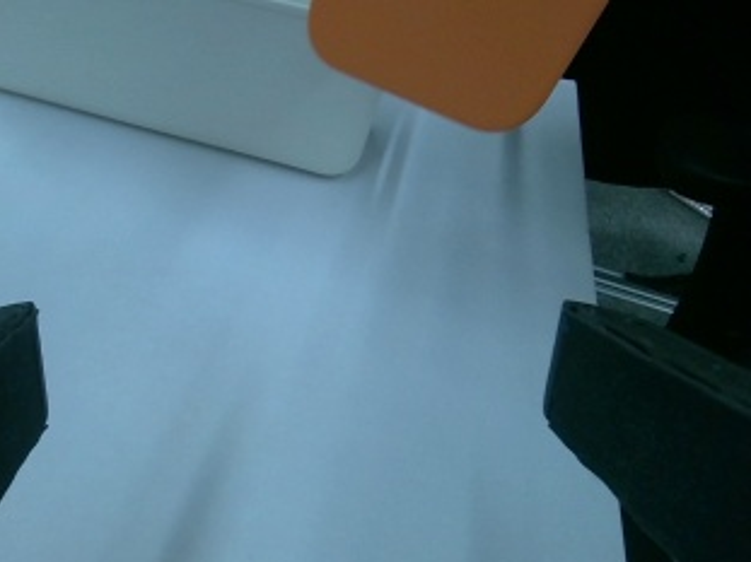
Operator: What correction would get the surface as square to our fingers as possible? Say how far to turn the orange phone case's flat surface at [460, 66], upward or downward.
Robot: Turn it up by 20 degrees.
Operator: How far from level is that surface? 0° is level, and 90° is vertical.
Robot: 83 degrees.
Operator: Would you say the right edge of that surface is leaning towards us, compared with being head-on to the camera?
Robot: Yes.
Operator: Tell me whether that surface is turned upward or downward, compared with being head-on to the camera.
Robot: Down.
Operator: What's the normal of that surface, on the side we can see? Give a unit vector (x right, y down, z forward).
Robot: x=-0.31, y=0.52, z=-0.80
